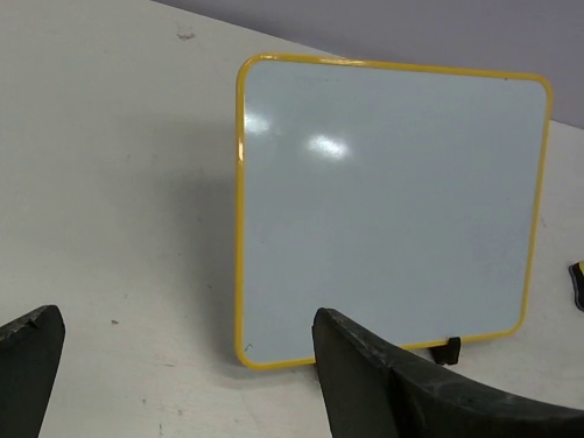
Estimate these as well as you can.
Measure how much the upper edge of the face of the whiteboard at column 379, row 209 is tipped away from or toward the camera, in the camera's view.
toward the camera by 4°
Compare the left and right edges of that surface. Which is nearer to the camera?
the left edge
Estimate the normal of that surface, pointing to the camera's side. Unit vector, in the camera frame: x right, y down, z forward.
(0.45, 0.07, -0.89)
